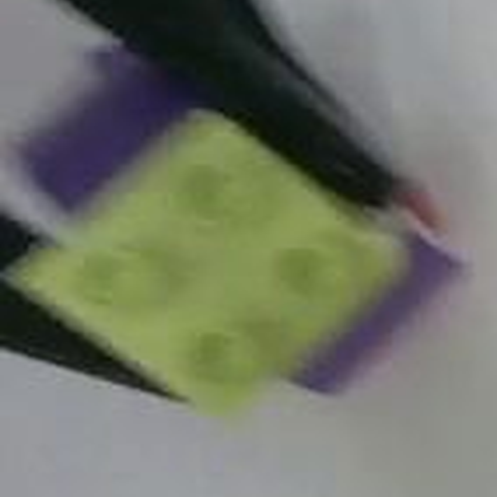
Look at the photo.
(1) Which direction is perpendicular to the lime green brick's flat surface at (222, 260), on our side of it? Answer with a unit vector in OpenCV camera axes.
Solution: x=-0.11, y=0.17, z=-0.98
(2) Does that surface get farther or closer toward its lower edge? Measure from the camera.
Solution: Farther
